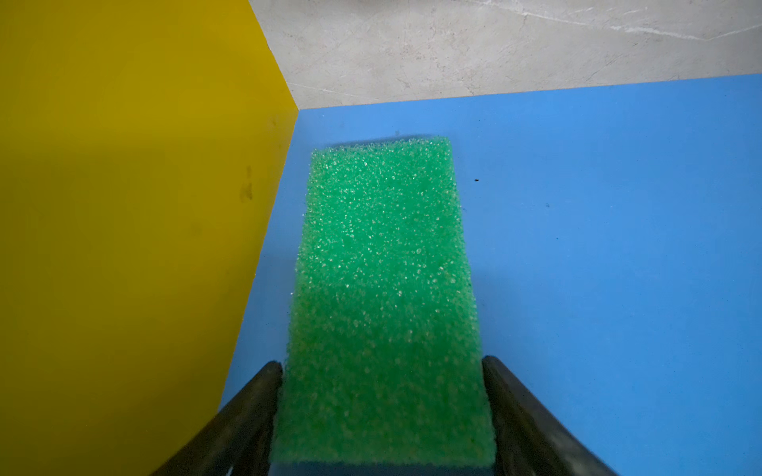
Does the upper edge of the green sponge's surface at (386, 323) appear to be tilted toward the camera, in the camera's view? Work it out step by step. Normal (right, down, forward): (-0.08, -0.44, -0.89)
Result: No.
